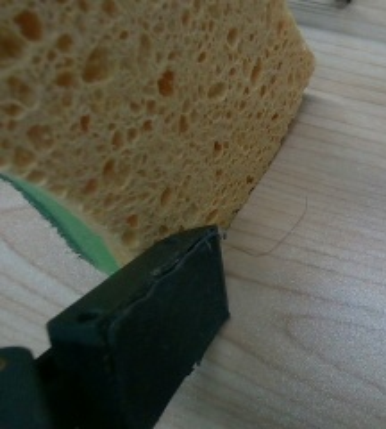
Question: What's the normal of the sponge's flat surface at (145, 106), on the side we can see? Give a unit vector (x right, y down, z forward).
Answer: x=0.72, y=0.32, z=-0.62

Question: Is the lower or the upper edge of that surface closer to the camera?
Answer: Upper.

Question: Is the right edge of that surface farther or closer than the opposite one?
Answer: Farther.

